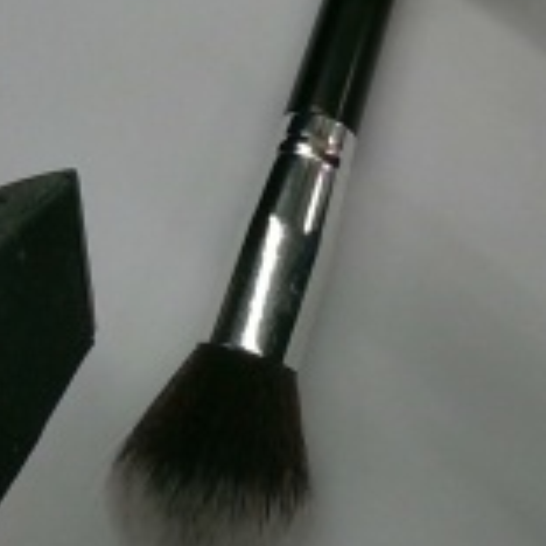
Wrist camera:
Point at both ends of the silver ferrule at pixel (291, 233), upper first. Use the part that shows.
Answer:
(326, 116) and (254, 354)
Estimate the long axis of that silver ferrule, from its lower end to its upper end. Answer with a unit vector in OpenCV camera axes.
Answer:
(0.28, -0.93, 0.25)
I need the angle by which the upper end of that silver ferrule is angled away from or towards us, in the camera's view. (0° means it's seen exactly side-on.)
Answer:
away from us by 18 degrees
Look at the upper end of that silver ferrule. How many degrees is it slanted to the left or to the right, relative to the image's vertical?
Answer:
to the right by 17 degrees
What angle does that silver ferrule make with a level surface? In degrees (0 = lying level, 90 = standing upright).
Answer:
1 degree
